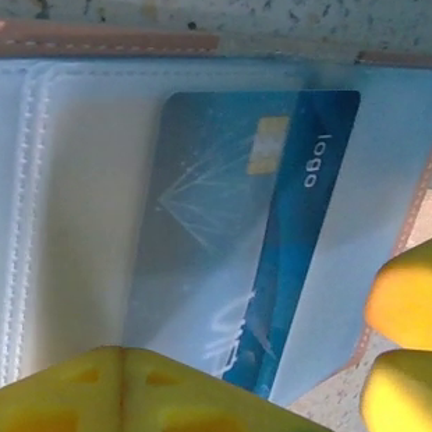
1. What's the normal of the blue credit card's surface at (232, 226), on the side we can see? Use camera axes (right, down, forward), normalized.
x=0.71, y=0.38, z=-0.60
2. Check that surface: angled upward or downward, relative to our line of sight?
down
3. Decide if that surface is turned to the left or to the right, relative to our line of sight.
right
